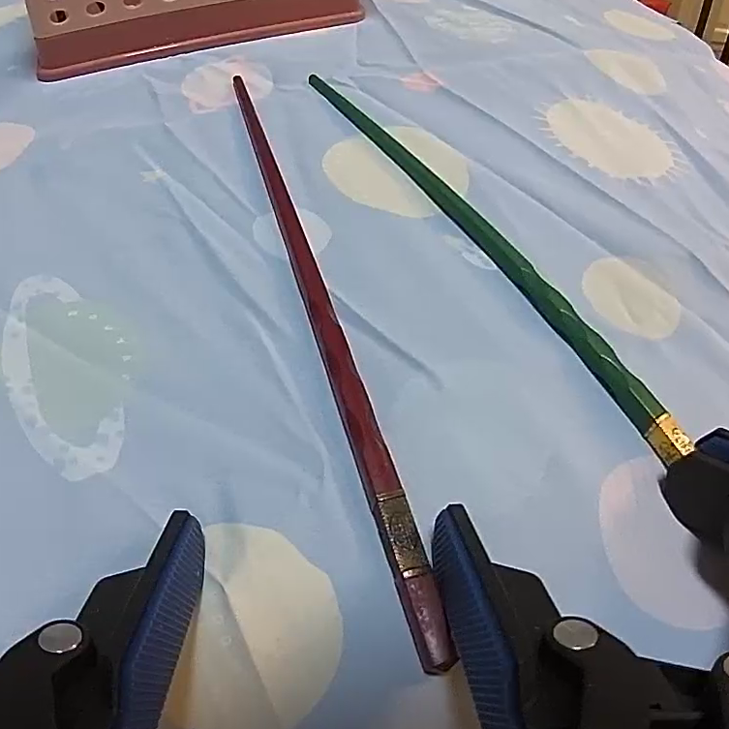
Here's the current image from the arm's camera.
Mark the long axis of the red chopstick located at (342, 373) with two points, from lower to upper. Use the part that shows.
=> (445, 672) and (234, 75)
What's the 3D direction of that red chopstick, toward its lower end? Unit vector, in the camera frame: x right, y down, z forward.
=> [0.30, 0.77, -0.56]
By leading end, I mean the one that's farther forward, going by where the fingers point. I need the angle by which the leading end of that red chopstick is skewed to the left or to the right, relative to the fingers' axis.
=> To the left by 18°.
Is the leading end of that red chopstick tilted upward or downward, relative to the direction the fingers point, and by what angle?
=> Upward by 38°.
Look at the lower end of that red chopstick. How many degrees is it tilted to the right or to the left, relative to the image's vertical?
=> To the right by 19°.
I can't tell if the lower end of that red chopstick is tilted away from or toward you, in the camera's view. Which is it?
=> Toward me.
